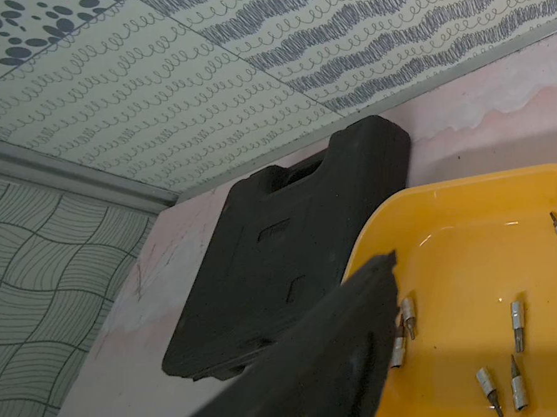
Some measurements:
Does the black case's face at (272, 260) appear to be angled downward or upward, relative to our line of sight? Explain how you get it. Normal (right, down, forward): [-0.80, -0.37, -0.48]
Result: Up.
